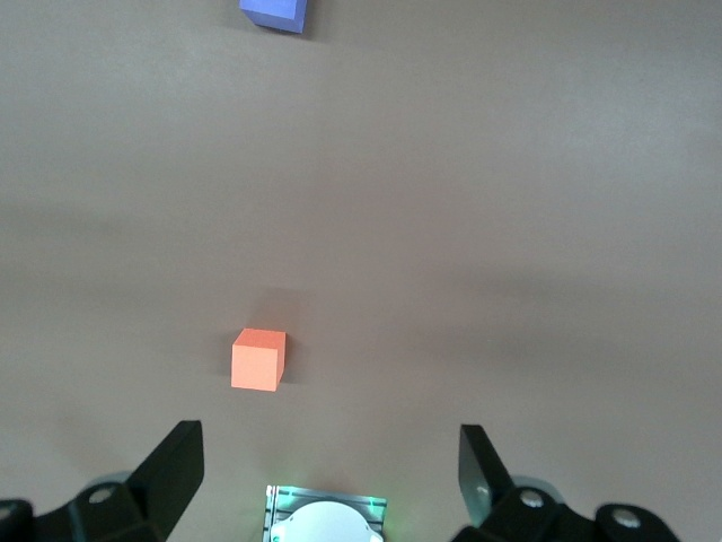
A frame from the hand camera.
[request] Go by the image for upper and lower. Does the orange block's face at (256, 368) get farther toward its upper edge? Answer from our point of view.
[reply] nope
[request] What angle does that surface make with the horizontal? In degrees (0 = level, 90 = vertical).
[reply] 3 deg
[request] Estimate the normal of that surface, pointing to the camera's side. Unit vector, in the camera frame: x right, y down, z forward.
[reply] (0.01, 0.23, -0.97)
